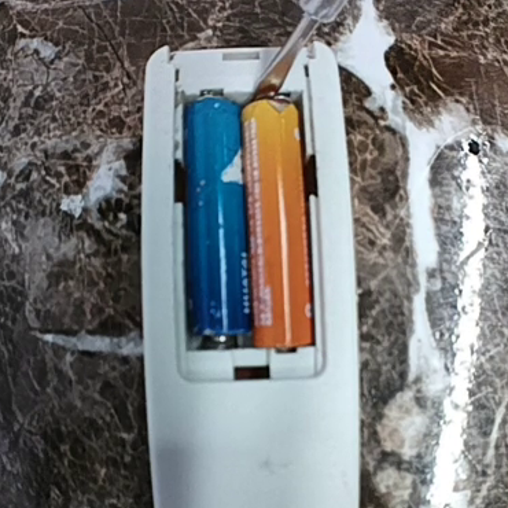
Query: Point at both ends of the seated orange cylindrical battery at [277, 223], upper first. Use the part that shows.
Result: [270, 98] and [283, 348]
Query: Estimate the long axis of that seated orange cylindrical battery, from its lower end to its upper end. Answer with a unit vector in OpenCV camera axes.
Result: (-0.05, -0.99, 0.15)
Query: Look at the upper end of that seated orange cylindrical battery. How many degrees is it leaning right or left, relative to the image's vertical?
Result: 3 deg left
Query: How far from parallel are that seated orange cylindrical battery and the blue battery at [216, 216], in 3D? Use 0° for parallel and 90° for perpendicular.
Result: 1 deg
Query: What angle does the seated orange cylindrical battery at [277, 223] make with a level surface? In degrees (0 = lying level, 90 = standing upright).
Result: 0 deg
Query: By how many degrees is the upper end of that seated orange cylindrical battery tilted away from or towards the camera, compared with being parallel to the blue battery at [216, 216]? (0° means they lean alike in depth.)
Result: 0 deg
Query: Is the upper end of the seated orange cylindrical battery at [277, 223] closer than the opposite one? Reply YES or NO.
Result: NO
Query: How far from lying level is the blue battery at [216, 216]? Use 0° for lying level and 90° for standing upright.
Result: 1 deg
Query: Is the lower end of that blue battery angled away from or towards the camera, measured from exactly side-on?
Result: towards
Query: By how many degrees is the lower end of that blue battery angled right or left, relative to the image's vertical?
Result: 1 deg right
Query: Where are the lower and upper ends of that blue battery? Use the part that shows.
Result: [218, 337] and [215, 96]
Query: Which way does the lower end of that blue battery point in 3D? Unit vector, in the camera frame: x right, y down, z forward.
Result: (0.03, 0.99, -0.15)
